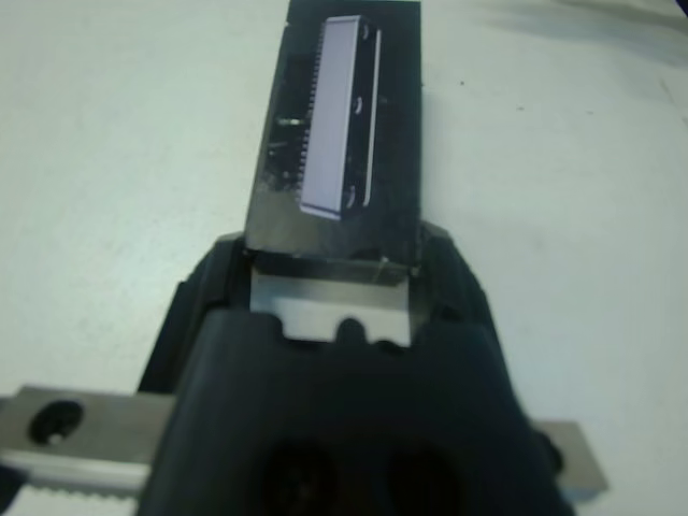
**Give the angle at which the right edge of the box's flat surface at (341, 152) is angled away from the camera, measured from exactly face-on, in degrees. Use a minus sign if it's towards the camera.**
-1

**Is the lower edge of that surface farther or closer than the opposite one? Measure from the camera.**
Closer.

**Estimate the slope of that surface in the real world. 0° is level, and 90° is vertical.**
9 deg.

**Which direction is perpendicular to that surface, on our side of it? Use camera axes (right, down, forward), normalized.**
[-0.01, -0.28, -0.96]

